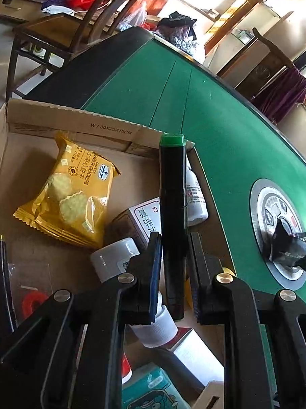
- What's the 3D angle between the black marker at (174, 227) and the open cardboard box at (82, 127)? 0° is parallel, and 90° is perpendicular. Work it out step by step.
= Ends: lower (177, 321); upper (171, 133)
Axis, upper to lower (right, down, forward): [0.06, 0.94, 0.34]
Other ends: right (159, 146); left (6, 112)
Other axis, left to right: [0.80, 0.04, 0.59]
Result: 73°
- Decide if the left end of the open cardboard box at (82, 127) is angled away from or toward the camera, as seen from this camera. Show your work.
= Ends: left (6, 112); right (159, 146)
Axis, right to left (right, down, forward): [-0.80, -0.04, -0.59]
Result: toward the camera
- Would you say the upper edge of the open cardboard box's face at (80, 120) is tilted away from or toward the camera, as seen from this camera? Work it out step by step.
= Normal (right, down, forward): [0.26, 0.87, -0.42]
Result: toward the camera
